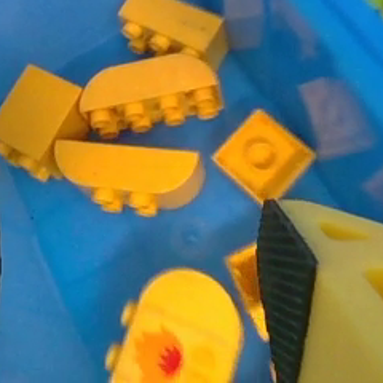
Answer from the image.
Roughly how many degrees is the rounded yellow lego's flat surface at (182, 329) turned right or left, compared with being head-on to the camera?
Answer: left by 9°
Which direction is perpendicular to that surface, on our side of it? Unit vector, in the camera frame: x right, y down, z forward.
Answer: x=-0.13, y=-0.22, z=-0.97
